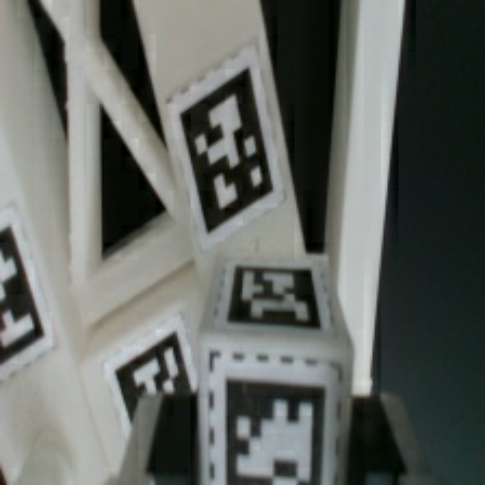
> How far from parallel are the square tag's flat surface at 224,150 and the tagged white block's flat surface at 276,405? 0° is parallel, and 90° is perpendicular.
3°
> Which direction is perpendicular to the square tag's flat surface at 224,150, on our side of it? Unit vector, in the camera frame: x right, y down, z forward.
x=-0.02, y=0.29, z=-0.96
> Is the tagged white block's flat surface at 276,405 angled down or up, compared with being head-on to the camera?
down
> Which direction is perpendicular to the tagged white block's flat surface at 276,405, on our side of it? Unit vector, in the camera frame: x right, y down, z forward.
x=-0.05, y=0.25, z=-0.97
